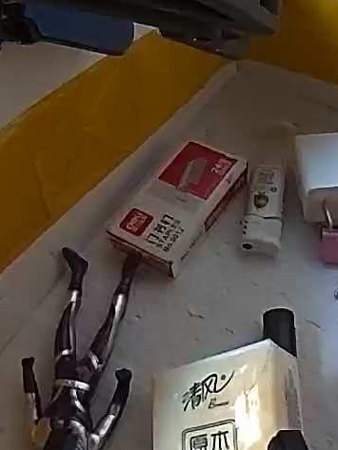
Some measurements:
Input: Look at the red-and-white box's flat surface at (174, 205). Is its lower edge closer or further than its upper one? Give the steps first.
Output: Normal (right, down, forward): [-0.11, -0.55, -0.83]
Result: closer
